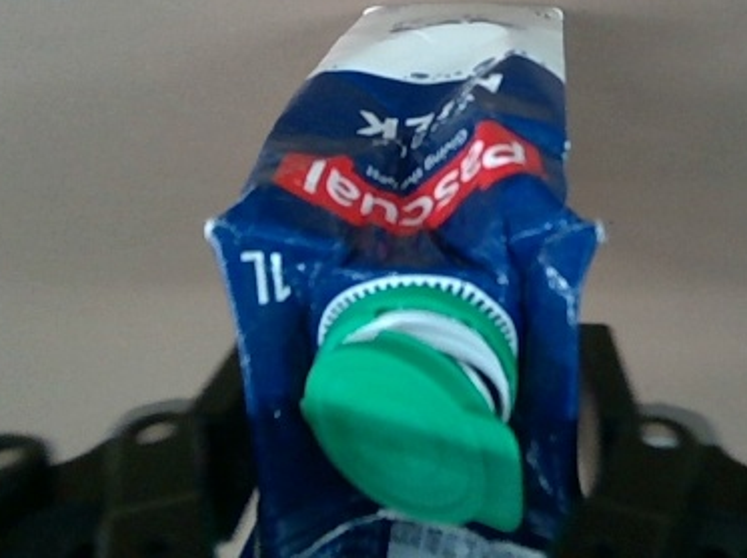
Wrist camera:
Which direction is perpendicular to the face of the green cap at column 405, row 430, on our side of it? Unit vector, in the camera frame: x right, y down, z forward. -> x=-0.38, y=0.52, z=-0.76
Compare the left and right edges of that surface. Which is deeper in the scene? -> Left.
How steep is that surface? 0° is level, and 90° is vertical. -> 13 degrees.
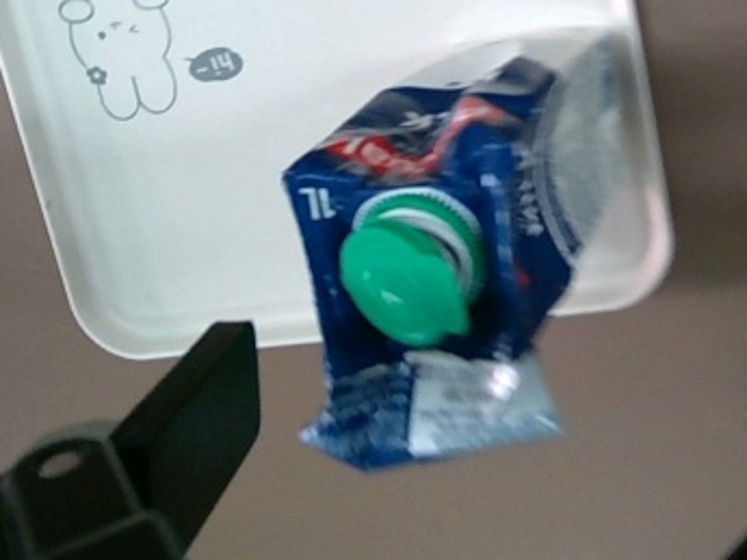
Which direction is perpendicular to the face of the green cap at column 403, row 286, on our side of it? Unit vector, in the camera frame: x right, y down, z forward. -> x=-0.36, y=0.33, z=-0.87
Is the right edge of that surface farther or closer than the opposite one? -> Closer.
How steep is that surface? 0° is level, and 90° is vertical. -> 5 degrees.
